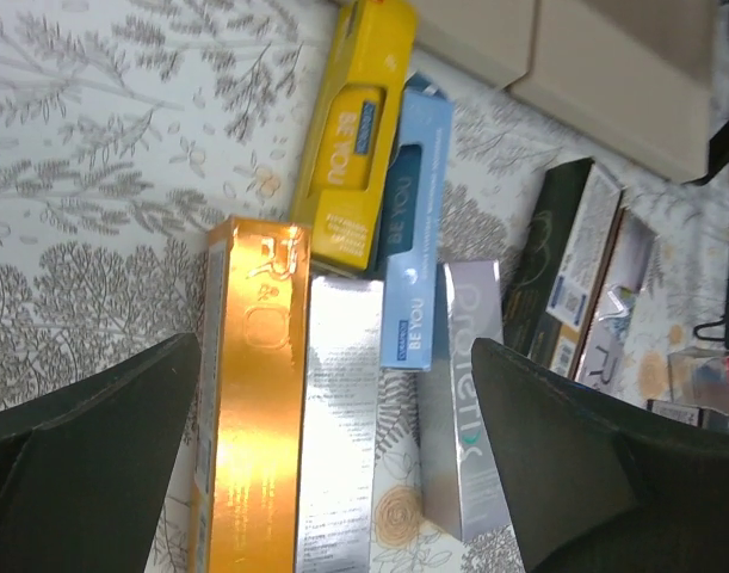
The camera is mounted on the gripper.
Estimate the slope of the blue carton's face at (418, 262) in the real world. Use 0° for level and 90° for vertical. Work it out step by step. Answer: Normal (right, down, forward): x=0.38, y=-0.02, z=-0.92
Up: x=0.50, y=-0.03, z=-0.87
Result: 8°.
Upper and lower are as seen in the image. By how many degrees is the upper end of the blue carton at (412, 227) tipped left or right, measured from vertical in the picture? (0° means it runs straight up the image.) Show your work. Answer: Ends: upper (422, 74); lower (402, 369)
Result: 4° right.
